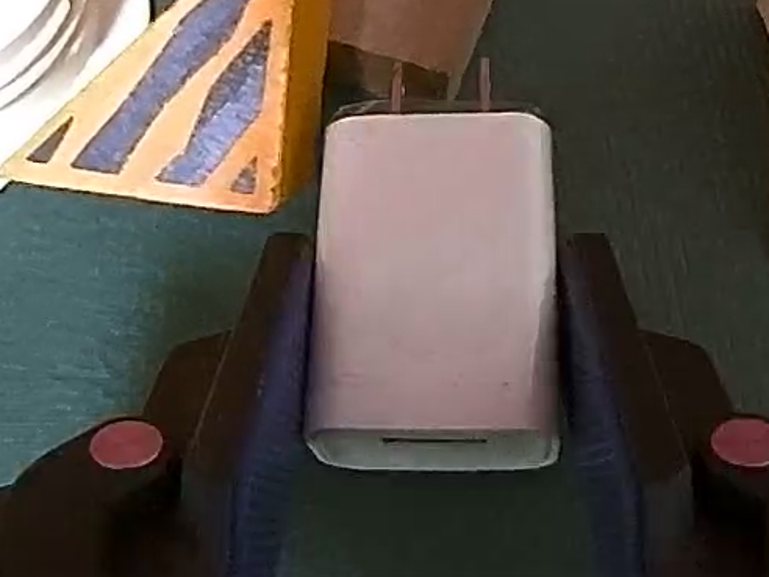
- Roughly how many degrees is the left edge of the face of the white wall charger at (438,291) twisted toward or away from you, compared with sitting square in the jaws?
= away by 3°
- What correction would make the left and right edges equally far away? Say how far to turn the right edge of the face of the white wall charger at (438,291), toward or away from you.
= turn it away from me by 2°
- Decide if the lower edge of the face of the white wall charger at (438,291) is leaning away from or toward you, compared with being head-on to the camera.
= toward
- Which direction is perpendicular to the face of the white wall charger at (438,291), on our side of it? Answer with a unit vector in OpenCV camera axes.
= [-0.09, -0.28, -0.96]
